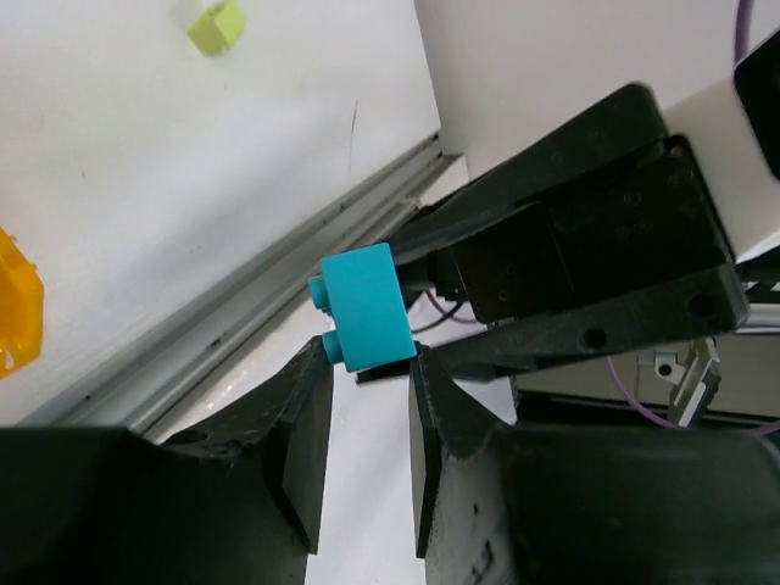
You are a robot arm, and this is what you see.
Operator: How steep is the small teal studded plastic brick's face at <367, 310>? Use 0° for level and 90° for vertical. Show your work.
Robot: Normal (right, down, forward): x=0.04, y=-0.13, z=-0.99
Up: x=0.85, y=0.00, z=-0.52
Result: 57 degrees
